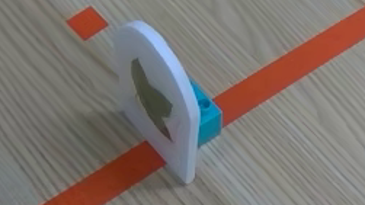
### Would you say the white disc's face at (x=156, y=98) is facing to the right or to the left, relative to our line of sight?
To the left.

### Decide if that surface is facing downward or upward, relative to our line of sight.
Downward.

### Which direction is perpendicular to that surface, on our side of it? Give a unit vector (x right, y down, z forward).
[-0.81, 0.46, -0.38]

